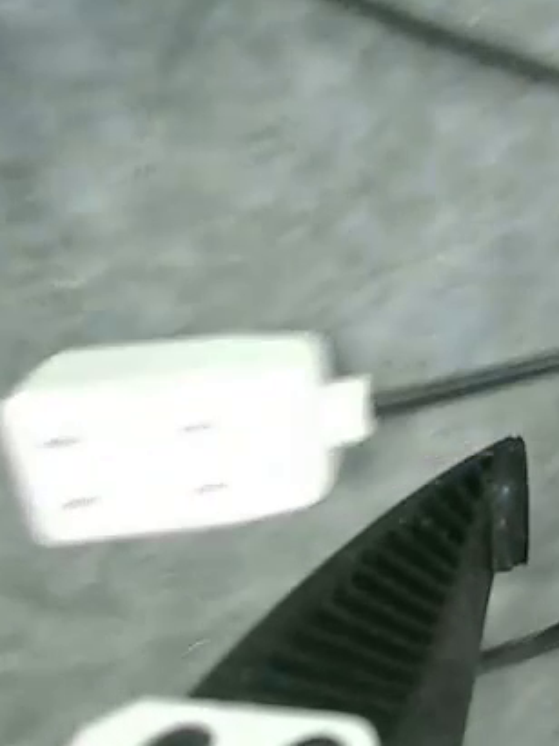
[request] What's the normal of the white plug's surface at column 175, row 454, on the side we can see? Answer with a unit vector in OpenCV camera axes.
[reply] x=-0.12, y=0.43, z=-0.90
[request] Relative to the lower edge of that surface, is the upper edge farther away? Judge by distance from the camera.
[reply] no
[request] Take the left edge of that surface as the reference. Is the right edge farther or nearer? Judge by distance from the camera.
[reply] nearer
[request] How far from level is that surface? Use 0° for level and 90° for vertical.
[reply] 3 degrees
